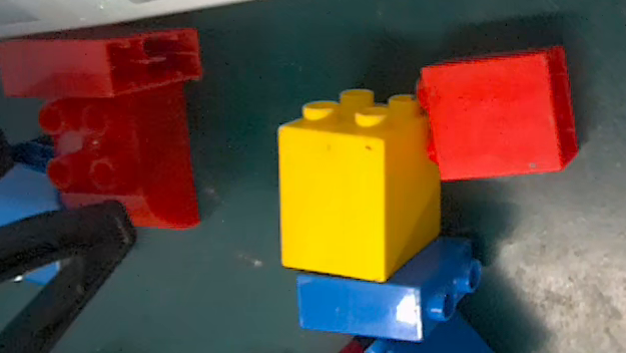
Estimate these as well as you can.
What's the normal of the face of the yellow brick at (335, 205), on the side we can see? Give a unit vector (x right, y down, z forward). (-0.56, 0.28, -0.78)
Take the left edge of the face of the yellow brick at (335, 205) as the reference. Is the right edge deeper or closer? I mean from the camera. Closer.
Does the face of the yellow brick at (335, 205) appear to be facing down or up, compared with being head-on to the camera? Down.
